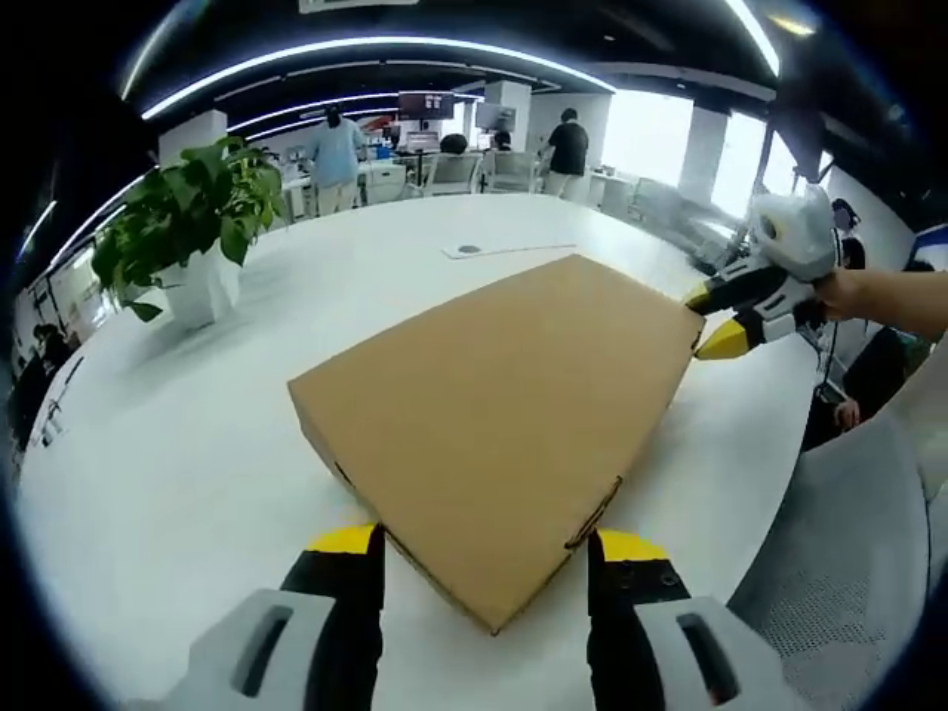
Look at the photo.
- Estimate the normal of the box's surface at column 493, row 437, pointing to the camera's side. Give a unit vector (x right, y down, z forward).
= x=0.04, y=-0.77, z=-0.64
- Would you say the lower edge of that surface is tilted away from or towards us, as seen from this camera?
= Towards.
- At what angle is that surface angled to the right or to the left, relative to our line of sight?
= 6 degrees right.
